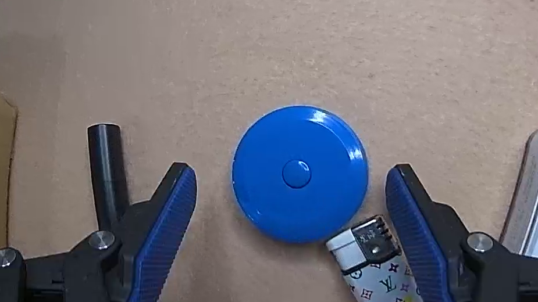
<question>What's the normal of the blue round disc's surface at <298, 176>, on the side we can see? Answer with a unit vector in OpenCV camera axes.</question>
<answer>[-0.26, -0.04, -0.96]</answer>
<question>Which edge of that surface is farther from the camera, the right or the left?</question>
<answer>left</answer>
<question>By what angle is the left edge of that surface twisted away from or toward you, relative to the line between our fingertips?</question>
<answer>away by 12°</answer>
